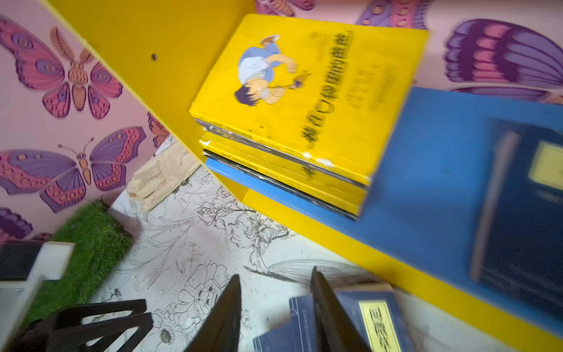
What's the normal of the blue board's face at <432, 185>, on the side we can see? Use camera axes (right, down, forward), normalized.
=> (-0.25, -0.48, -0.84)
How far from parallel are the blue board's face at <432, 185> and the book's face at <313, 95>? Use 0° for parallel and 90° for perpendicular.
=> 8°
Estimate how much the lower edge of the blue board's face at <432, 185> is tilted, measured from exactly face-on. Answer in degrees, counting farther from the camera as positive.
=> -28
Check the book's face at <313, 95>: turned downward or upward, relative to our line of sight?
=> Up
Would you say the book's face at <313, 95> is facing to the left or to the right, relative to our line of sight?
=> Left
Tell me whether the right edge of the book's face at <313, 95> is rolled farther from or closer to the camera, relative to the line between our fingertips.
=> Closer
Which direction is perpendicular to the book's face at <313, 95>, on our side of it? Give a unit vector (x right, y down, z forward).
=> (-0.29, -0.36, -0.89)
